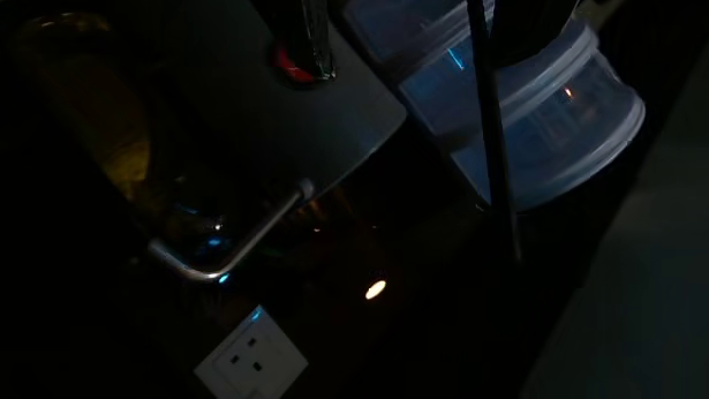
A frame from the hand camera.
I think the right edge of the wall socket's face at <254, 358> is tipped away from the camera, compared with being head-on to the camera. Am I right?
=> yes
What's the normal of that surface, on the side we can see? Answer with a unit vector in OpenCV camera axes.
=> x=0.46, y=-0.14, z=-0.88
